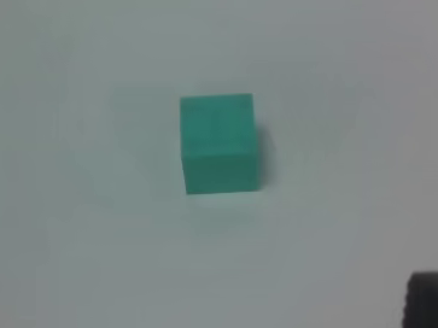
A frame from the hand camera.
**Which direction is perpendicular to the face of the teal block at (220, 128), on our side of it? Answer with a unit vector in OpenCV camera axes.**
(-0.03, -0.57, -0.82)

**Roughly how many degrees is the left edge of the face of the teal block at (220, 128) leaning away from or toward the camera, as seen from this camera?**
away by 2 deg

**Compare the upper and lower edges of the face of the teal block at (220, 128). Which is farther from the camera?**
upper

